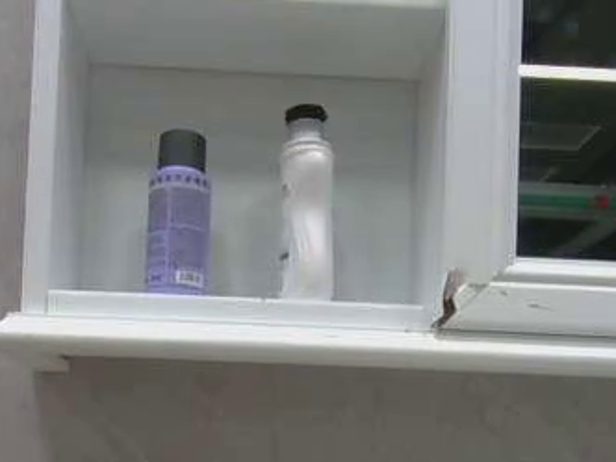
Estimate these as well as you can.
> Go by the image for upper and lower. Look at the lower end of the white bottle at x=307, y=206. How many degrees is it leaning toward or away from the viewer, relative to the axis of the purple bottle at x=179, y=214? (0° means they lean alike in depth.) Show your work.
Ends: lower x=308, y=300; upper x=307, y=104
Axis, upper to lower (right, down, forward): (0.02, 0.93, -0.36)
Other ends: lower x=173, y=293; upper x=185, y=130
Other axis, upper to lower: (-0.04, 0.93, -0.38)
Result: 1° away from the viewer.
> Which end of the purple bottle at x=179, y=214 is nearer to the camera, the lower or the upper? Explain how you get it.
Ends: upper x=185, y=130; lower x=173, y=293
Axis, lower to upper (right, down, forward): (0.04, -0.93, 0.38)
Result: The lower end.
